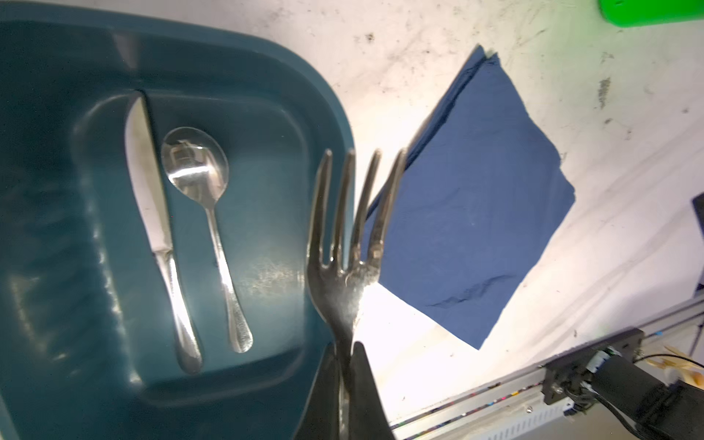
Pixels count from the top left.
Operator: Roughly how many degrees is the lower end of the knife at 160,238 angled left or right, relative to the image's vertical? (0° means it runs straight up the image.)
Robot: 14 degrees right
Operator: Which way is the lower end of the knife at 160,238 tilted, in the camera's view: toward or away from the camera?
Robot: away
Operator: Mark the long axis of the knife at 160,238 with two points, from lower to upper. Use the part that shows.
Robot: 194,373 and 124,91
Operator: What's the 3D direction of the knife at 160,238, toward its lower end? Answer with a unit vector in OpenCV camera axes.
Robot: (0.03, 0.95, 0.30)
